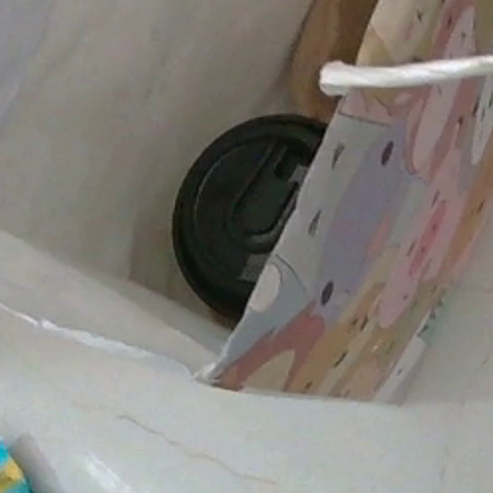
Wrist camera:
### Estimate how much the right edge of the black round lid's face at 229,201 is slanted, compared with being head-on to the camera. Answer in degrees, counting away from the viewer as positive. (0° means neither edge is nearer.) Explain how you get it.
Normal (right, down, forward): [-0.41, -0.20, -0.89]
Result: -26

